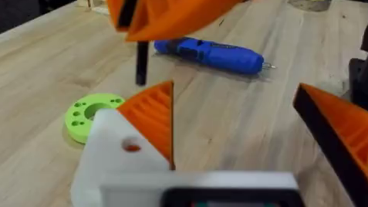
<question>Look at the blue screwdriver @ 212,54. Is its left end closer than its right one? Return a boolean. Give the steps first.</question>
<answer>Ends: left 154,42; right 274,68
Axis, right to left (right, down, forward): (-0.91, -0.27, 0.32)
Result: False</answer>
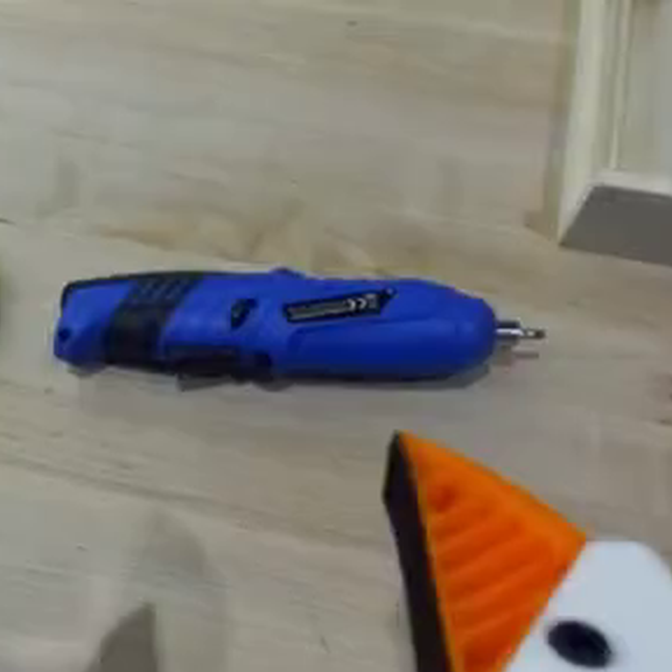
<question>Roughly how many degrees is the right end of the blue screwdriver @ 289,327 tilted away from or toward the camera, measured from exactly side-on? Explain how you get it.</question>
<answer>Ends: right 544,337; left 55,318
Axis, left to right (right, down, forward): (1.00, 0.05, 0.07)
Result: Away by 1°</answer>
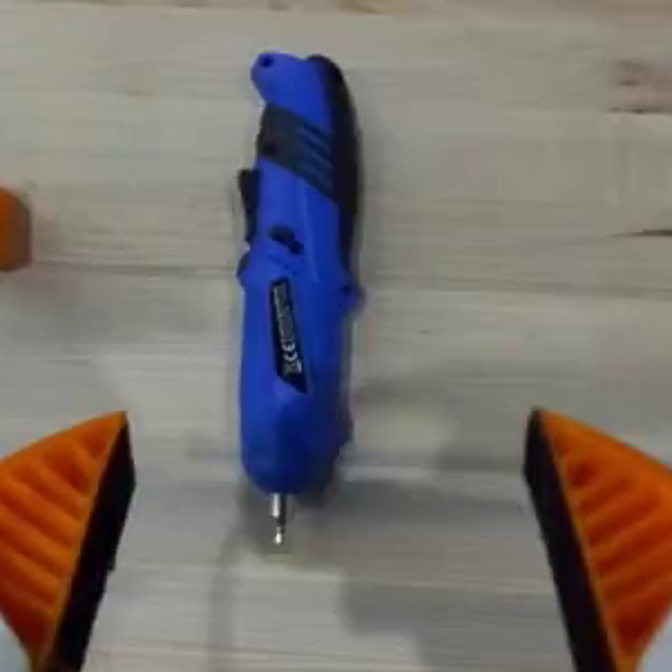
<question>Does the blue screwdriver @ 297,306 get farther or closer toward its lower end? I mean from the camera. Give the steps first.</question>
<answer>Ends: lower 290,543; upper 305,55
Axis, upper to lower (right, down, forward): (-0.03, 0.99, -0.13)
Result: Closer</answer>
